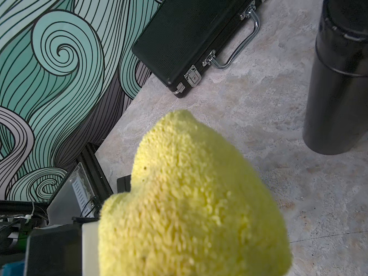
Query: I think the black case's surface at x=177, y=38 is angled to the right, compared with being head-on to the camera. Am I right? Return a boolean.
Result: false
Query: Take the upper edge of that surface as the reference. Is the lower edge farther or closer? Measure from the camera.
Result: closer
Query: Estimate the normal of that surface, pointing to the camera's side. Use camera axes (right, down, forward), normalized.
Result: x=-0.46, y=-0.33, z=-0.83
